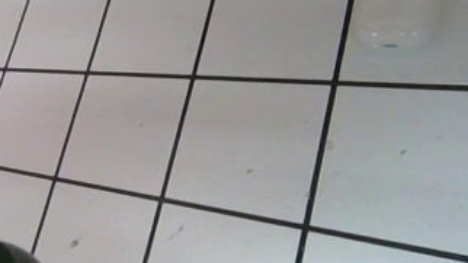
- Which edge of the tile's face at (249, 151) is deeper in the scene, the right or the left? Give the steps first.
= Normal (right, down, forward): [-0.30, -0.35, -0.89]
Result: Left
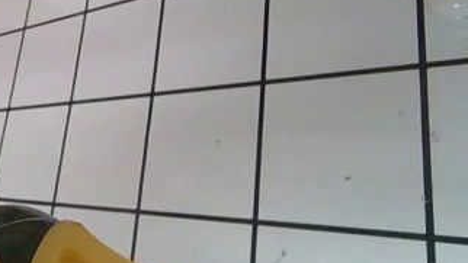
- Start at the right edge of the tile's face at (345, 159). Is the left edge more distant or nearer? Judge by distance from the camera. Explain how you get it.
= Normal (right, down, forward): [-0.50, -0.26, -0.82]
Result: More distant
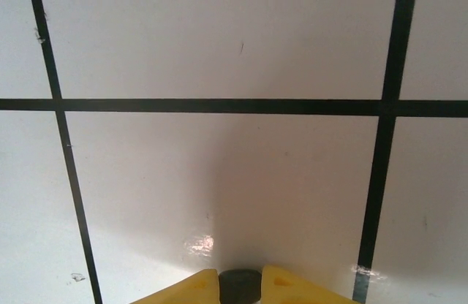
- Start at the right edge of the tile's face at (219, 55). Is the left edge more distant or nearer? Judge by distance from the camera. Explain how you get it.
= Normal (right, down, forward): [-0.26, 0.23, -0.94]
Result: More distant
